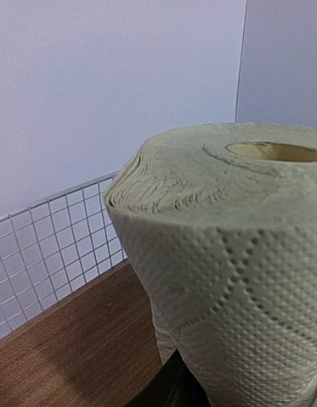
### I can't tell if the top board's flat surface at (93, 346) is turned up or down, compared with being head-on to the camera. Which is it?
up

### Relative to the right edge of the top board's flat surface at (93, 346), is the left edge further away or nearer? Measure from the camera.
further away

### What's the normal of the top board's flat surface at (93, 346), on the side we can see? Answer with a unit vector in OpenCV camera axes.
x=-0.07, y=-0.91, z=-0.40

